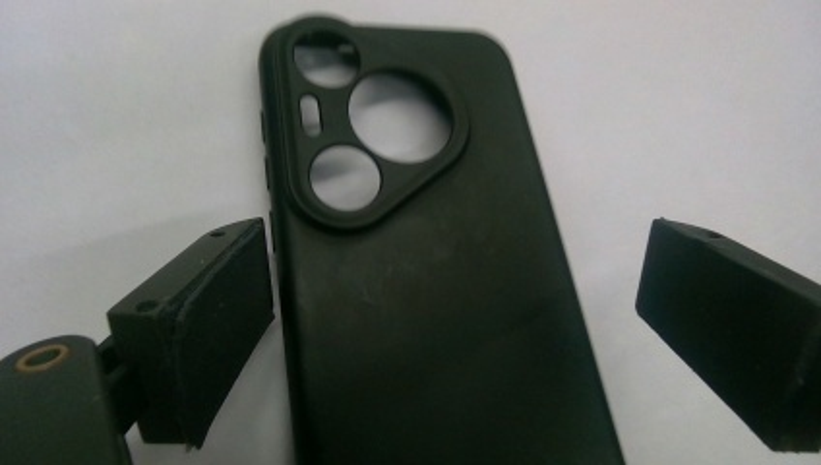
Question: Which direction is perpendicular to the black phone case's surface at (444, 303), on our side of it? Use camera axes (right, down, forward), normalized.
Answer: x=0.23, y=-0.28, z=-0.93

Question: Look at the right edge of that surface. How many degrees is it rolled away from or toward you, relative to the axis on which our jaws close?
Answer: Away from me by 14 degrees.

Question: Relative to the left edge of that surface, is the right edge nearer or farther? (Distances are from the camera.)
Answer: Farther.

